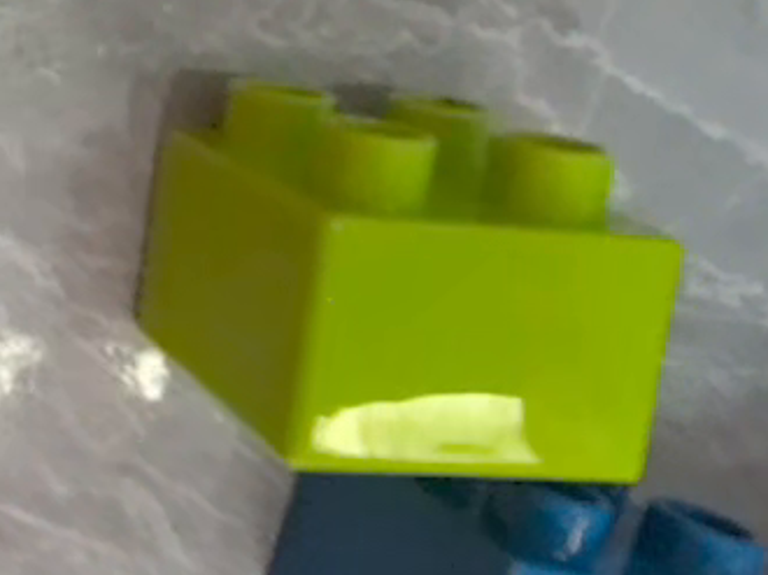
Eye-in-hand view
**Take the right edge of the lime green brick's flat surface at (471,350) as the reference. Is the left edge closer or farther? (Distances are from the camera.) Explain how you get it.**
Normal (right, down, forward): (0.49, 0.27, -0.83)
Result: closer

